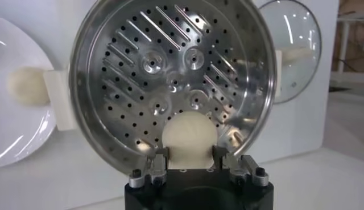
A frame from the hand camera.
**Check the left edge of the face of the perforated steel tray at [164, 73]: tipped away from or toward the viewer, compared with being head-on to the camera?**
toward the viewer

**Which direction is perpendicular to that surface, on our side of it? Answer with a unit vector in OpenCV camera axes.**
[0.24, 0.19, -0.95]

